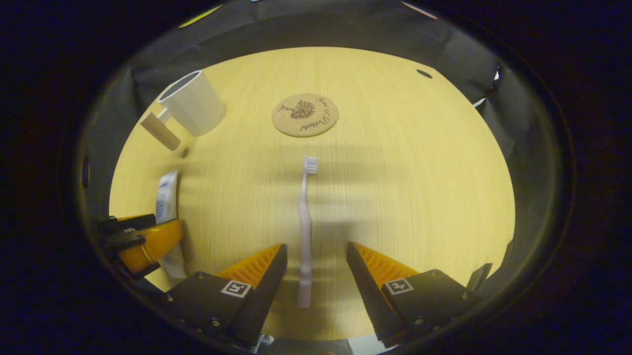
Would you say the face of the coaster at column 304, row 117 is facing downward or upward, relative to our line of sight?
upward
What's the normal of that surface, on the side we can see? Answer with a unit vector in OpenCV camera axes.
[-0.01, -0.34, -0.94]
